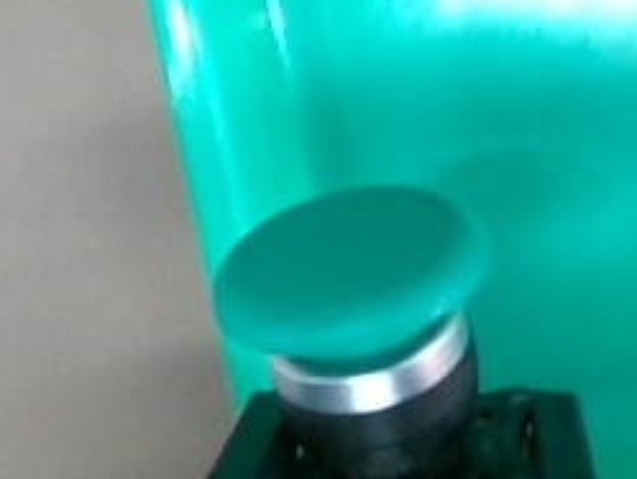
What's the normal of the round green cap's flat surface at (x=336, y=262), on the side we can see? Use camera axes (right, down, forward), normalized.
[-0.20, -0.83, -0.51]
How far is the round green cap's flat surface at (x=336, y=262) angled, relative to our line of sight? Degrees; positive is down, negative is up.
-57
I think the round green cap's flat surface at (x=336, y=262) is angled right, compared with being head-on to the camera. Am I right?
No
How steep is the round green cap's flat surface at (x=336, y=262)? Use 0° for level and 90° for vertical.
69°
